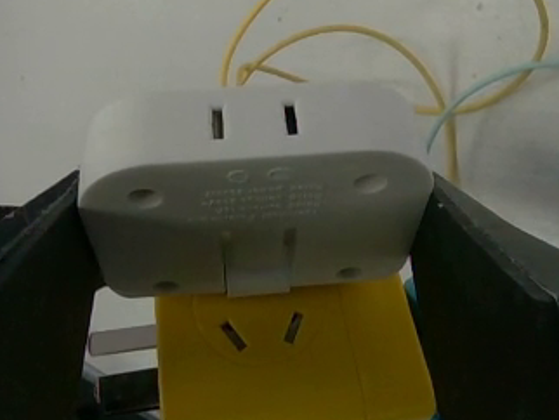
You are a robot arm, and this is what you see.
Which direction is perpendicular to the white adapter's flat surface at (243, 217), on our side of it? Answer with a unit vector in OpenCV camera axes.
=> x=0.09, y=0.83, z=-0.55
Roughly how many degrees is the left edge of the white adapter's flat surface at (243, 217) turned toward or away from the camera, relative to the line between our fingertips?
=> Toward by 5°
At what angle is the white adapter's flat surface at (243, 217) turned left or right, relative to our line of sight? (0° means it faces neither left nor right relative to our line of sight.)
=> Right by 7°
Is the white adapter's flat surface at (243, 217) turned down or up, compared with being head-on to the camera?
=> Down
